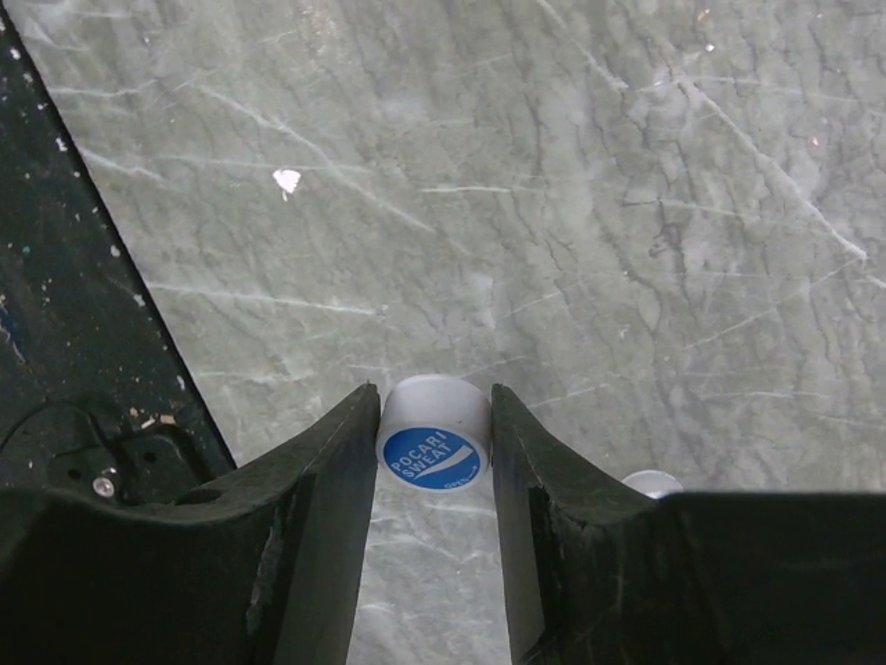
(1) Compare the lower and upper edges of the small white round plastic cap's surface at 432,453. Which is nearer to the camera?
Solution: upper
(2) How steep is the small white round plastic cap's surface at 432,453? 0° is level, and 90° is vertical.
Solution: 18°
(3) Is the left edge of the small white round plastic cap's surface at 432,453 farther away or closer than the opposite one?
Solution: farther away
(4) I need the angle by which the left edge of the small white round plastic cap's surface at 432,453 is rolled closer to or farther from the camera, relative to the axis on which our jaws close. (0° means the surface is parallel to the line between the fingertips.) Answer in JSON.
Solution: {"direction": "farther", "degrees": 4}
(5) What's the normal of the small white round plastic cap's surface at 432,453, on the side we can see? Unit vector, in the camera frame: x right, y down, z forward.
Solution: [-0.10, 0.64, -0.76]
